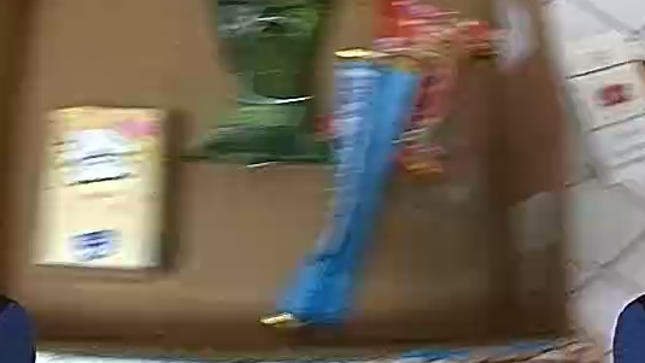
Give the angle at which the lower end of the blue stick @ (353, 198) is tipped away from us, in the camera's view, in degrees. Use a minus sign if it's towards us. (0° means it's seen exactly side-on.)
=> 2
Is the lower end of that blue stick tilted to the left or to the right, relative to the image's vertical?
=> left
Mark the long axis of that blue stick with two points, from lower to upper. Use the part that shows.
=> (318, 330) and (387, 65)
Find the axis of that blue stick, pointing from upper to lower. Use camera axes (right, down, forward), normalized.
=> [-0.25, 0.97, 0.01]
